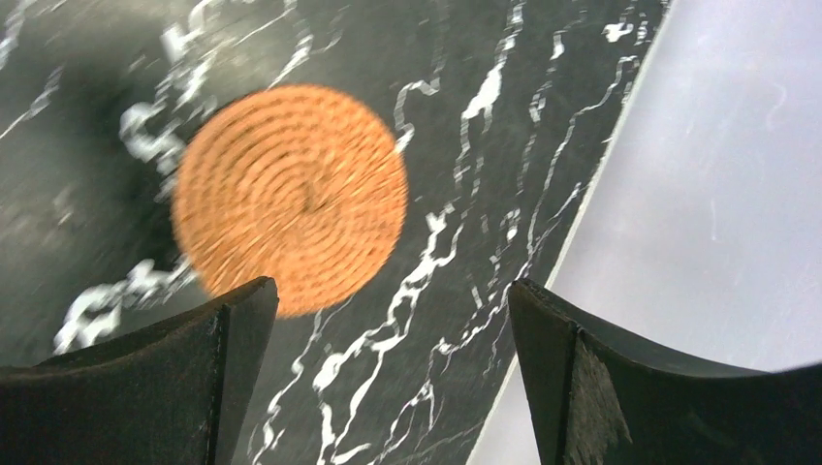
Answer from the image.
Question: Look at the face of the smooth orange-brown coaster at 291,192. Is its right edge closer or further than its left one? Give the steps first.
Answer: Normal (right, down, forward): (0.50, 0.31, -0.81)
Result: Further.

